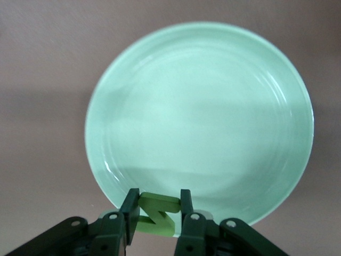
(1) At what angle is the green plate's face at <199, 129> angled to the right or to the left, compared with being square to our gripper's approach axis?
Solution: 1 degree to the left
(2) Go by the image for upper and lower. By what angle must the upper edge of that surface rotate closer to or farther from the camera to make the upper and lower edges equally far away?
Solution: Turn it 18 degrees farther from the camera
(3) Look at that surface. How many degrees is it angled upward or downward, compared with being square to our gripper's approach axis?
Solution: 13 degrees downward
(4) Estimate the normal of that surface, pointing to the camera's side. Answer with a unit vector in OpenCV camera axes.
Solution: [-0.02, 0.29, -0.96]
